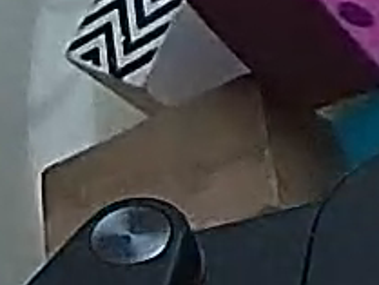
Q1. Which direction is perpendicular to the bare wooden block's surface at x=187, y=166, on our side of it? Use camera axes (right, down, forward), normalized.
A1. [-0.63, -0.37, -0.69]

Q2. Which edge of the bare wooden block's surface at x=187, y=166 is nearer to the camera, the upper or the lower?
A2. Lower

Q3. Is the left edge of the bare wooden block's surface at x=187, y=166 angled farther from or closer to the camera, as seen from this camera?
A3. Farther

